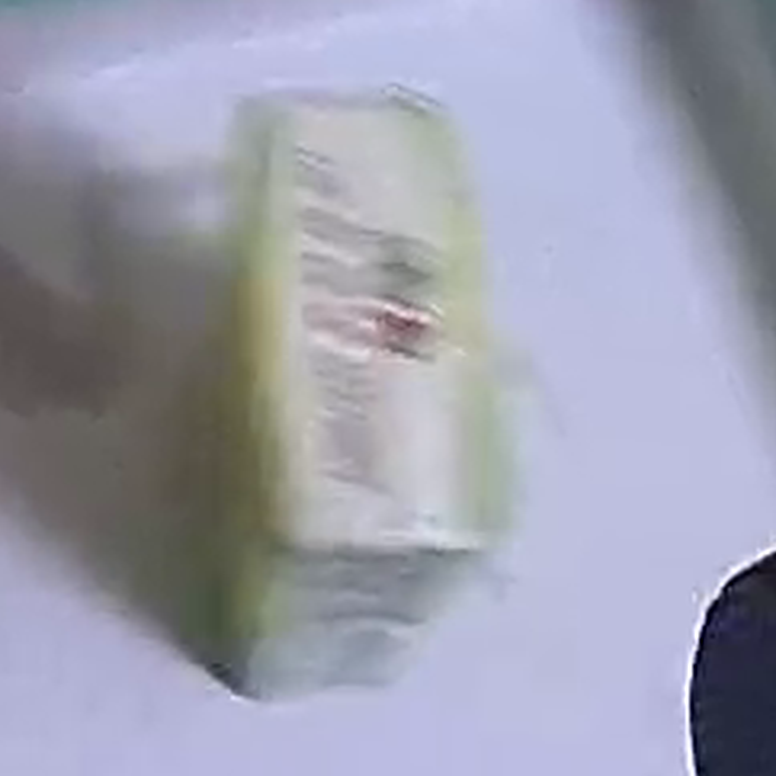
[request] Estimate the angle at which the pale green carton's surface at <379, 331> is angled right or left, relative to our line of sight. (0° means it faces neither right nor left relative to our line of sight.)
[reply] right by 12°
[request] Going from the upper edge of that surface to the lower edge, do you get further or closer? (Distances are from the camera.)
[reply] closer
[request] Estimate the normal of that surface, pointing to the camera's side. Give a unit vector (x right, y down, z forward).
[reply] x=0.20, y=-0.35, z=-0.91
